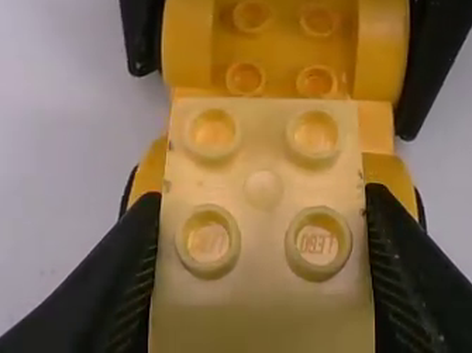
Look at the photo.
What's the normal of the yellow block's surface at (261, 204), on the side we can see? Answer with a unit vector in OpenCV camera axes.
(-0.04, -0.27, -0.96)
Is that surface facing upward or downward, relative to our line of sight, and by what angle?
up by 13°
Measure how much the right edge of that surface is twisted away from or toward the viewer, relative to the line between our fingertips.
0°
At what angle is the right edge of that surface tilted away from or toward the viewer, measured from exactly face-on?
0°
